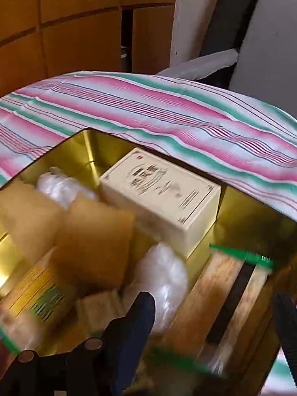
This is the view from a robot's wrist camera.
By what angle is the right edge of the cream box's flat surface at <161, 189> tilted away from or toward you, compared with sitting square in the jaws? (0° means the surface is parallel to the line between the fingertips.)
Away by 5°.

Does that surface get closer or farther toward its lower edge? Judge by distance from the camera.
Closer.

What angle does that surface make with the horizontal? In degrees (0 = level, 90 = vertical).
3°.

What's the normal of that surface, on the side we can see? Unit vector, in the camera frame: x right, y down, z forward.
(-0.12, -0.63, -0.77)

